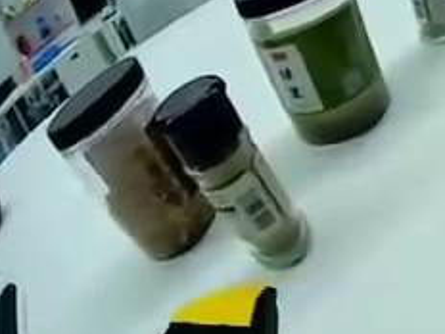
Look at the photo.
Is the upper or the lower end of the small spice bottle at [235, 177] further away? Lower.
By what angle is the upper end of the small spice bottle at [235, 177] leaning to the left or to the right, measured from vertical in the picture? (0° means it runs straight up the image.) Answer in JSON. {"direction": "left", "degrees": 34}
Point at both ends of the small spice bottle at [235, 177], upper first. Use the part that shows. [180, 88] and [298, 261]
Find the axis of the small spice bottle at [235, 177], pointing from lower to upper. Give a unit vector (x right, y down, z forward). (-0.51, -0.72, -0.46)
